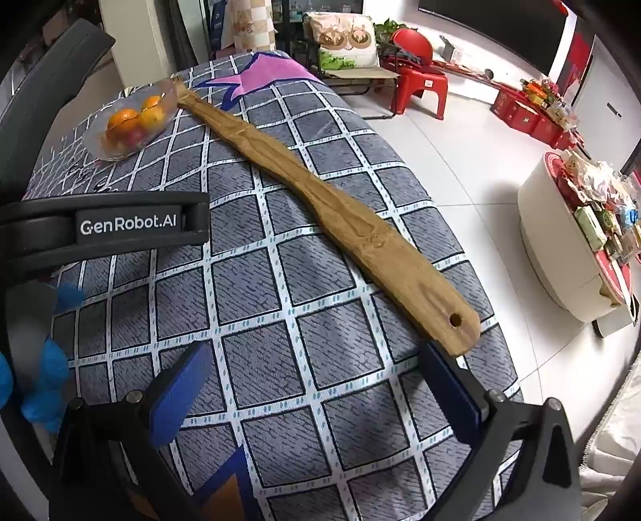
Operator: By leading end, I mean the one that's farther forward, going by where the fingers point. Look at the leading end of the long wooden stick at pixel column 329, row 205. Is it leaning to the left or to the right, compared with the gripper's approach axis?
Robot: left
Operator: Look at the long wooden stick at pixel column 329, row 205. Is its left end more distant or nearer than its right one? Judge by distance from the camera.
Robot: more distant
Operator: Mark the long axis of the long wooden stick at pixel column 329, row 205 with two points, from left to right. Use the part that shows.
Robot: column 169, row 88 and column 472, row 347
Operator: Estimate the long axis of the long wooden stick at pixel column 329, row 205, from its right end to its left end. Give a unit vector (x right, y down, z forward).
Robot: (-0.65, -0.67, 0.35)
